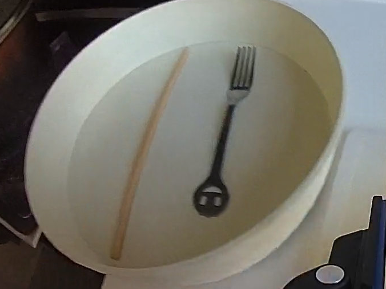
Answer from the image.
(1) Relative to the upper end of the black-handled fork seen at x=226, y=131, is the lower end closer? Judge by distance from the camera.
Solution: yes
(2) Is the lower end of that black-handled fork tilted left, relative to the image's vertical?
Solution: yes
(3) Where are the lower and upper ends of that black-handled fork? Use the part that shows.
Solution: x=207, y=217 and x=251, y=46
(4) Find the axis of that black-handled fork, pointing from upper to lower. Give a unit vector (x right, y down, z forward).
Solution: x=-0.26, y=0.81, z=-0.52
